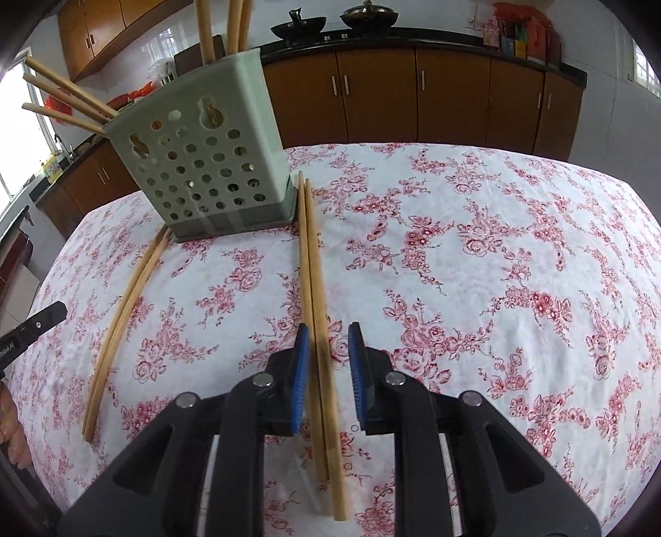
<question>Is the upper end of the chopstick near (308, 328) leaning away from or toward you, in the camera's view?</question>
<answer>Away.</answer>
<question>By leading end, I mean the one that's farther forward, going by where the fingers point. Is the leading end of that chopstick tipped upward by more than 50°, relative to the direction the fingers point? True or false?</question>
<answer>False.</answer>
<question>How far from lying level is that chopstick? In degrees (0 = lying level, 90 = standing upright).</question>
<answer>1°.</answer>
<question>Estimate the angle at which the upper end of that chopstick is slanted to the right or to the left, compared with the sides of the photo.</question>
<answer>Left by 4°.</answer>
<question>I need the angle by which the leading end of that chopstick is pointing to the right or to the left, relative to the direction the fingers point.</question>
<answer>Left by 8°.</answer>
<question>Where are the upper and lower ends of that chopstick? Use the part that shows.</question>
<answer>(300, 172) and (323, 481)</answer>
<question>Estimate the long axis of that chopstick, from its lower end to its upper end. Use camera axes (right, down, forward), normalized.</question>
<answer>(-0.11, -0.77, 0.63)</answer>
